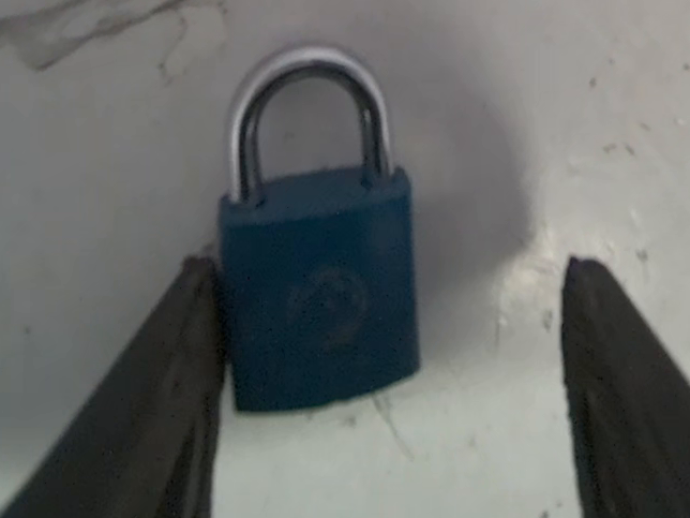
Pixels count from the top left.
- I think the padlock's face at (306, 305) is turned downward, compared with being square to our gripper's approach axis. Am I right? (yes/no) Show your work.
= Normal (right, down, forward): (0.08, 0.44, -0.89)
Fingers: (0.05, -0.79, 0.62)
Result: No
